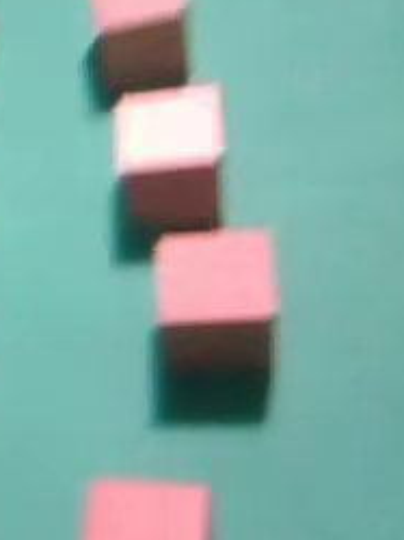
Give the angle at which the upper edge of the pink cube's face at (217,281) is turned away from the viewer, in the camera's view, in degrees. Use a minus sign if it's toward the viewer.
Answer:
33
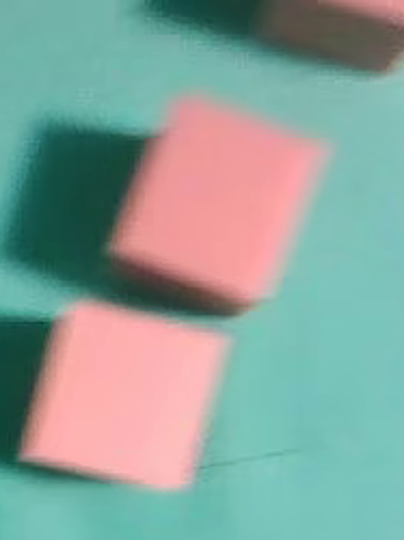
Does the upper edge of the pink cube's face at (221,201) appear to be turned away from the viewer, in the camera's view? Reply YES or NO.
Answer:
YES
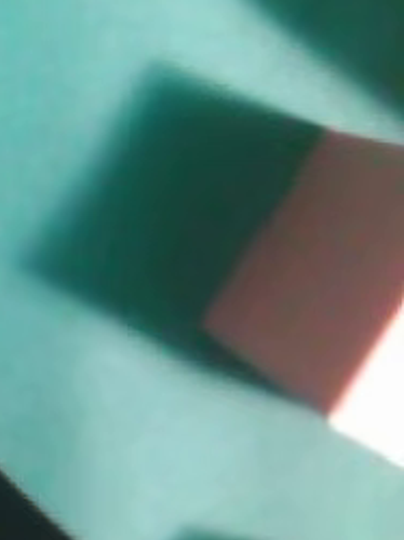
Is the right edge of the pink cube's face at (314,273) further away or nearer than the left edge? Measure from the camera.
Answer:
Nearer
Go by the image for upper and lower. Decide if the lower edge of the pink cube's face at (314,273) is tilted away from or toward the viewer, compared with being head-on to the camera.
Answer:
Toward
